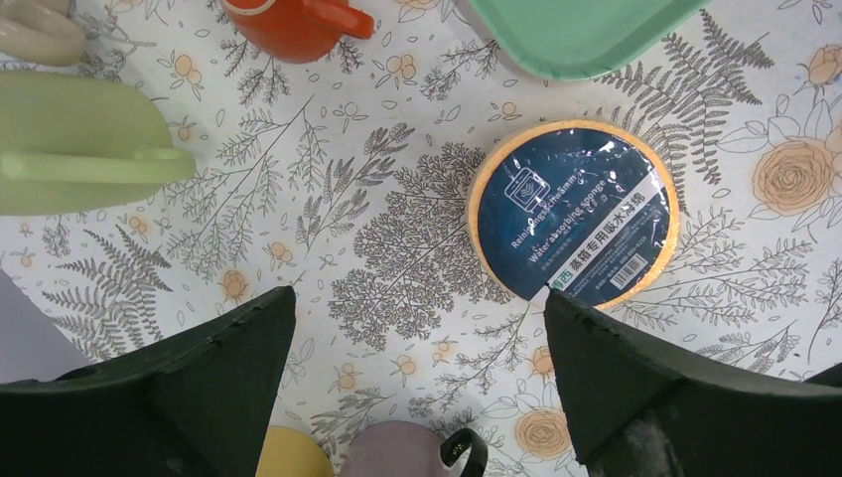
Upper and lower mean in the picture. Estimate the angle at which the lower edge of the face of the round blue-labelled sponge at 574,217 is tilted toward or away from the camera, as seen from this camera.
10 degrees away

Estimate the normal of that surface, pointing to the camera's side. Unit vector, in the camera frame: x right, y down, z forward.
(-0.16, 0.23, -0.96)

